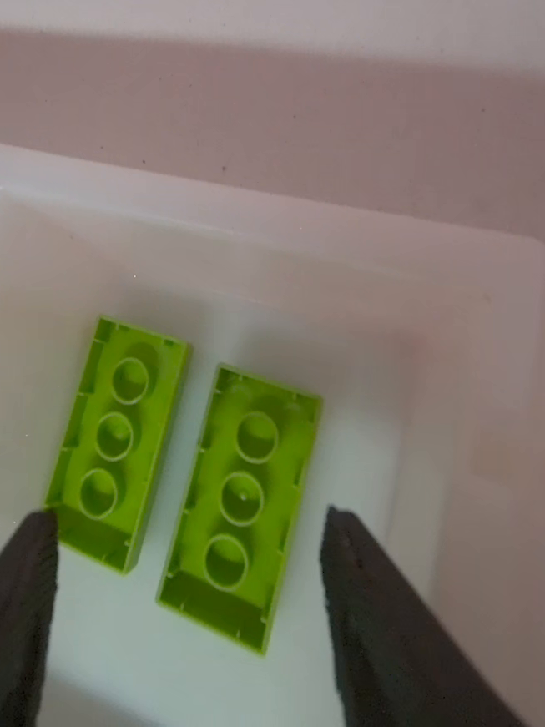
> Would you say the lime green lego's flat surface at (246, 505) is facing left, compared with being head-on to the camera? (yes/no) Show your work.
Normal (right, down, forward): [-0.13, -0.06, -0.99]
Result: Yes.
